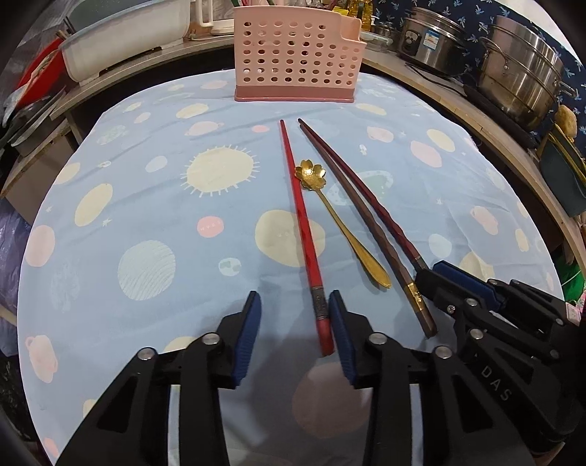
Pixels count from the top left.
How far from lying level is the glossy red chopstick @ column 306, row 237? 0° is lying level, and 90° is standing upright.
1°

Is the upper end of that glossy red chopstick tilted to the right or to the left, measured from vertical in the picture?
left

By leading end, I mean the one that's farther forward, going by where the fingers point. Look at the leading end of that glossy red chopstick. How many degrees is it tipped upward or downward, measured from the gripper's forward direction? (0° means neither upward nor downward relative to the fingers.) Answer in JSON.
{"direction": "up", "degrees": 42}

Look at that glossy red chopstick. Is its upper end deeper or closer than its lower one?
deeper

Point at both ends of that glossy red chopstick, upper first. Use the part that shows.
column 281, row 119 and column 329, row 355

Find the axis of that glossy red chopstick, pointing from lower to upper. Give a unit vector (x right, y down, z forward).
[-0.14, -0.82, 0.55]

